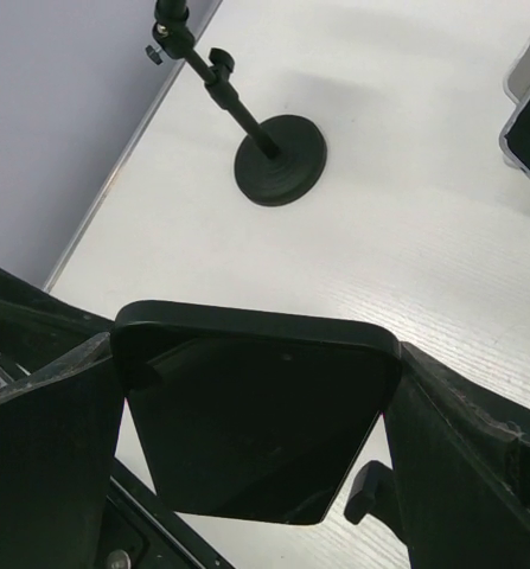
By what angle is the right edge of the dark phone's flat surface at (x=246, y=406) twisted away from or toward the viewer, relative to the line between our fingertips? toward by 4 deg
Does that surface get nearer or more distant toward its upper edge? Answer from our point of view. nearer
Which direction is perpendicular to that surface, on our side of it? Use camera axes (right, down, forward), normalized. [-0.06, 0.62, -0.78]
